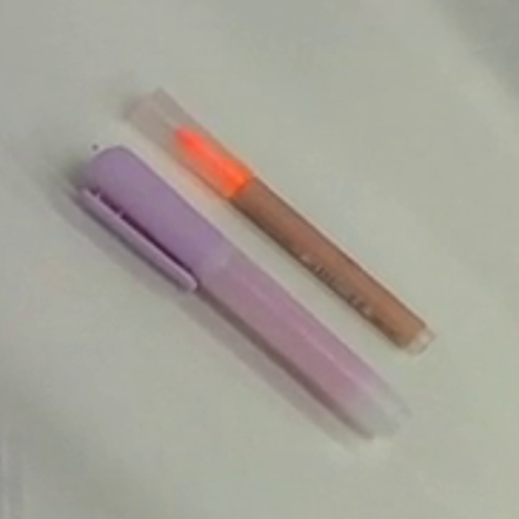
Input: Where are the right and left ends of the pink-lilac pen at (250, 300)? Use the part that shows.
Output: (397, 426) and (88, 161)
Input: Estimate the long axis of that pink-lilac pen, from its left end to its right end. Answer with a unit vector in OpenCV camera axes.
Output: [0.72, 0.69, 0.05]
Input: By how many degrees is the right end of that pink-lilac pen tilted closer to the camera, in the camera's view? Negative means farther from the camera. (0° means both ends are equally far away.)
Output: -4
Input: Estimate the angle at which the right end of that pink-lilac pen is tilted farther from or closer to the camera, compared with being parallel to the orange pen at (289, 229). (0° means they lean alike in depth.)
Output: 3 degrees farther from the camera.
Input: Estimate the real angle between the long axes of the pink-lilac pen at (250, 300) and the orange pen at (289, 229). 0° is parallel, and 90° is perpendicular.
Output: 3 degrees.
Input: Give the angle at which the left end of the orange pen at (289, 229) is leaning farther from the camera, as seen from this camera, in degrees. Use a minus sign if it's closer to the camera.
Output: 0
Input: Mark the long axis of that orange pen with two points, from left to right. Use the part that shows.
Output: (139, 100) and (424, 345)
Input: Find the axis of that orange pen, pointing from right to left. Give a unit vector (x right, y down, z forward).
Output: [-0.74, -0.68, 0.00]
